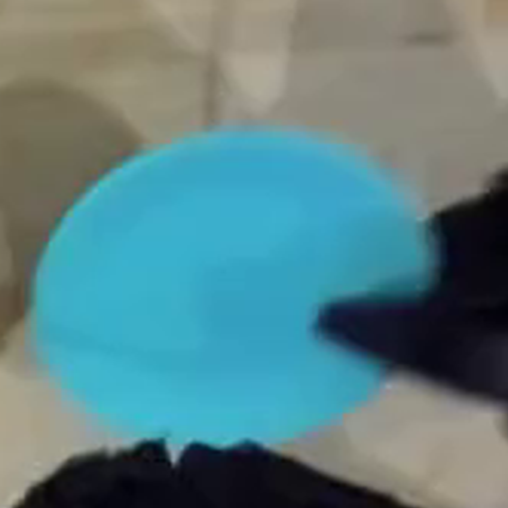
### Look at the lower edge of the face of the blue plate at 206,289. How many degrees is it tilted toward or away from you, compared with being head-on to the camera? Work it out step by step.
Normal (right, down, forward): (0.12, 0.47, -0.87)
Result: Away by 30°.

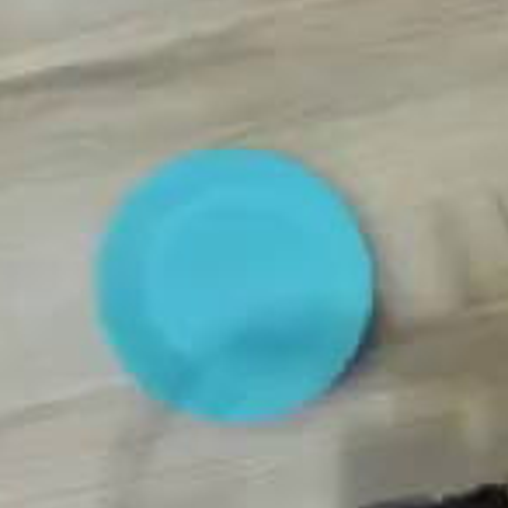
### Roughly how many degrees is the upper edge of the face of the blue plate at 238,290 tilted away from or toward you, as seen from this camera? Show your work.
Normal (right, down, forward): (-0.17, -0.13, -0.98)
Result: Away by 6°.

